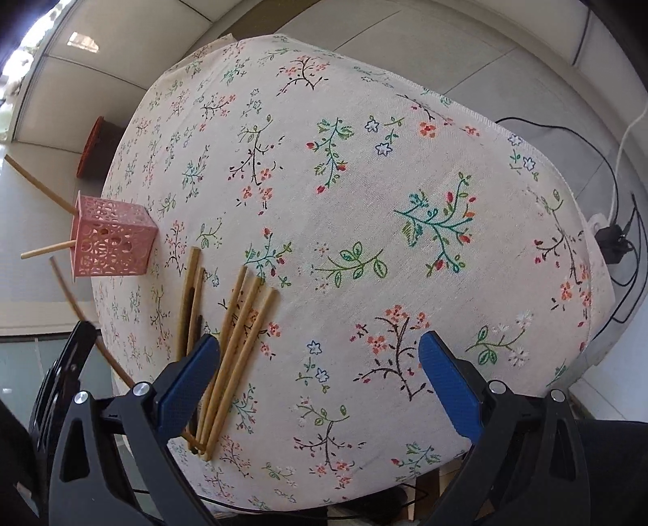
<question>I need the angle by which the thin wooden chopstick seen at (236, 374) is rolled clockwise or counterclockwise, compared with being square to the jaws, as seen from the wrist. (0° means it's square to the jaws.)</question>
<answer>25 degrees clockwise</answer>
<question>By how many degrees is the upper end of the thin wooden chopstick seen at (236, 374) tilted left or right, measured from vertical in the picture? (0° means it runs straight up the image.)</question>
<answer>21 degrees right</answer>
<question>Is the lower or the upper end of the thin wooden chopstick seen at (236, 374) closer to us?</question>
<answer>the upper end</answer>
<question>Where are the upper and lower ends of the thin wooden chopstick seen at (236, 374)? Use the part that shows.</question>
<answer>(272, 288) and (205, 460)</answer>
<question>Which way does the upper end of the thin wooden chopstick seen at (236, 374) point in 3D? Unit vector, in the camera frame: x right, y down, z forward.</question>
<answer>(0.43, -0.88, -0.17)</answer>
